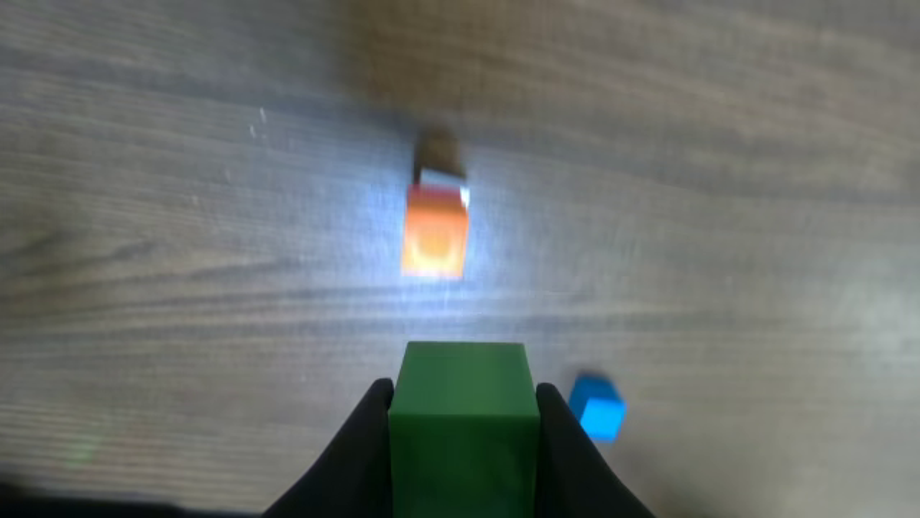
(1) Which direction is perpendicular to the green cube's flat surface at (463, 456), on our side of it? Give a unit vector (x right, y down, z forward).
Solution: [0.00, 0.20, -0.98]
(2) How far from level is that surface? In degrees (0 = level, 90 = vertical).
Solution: 9 deg
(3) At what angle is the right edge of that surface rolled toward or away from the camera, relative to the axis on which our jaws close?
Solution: away by 1 deg
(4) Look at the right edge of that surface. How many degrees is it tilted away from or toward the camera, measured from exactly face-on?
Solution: away by 1 deg
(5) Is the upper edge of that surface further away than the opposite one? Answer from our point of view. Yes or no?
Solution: no
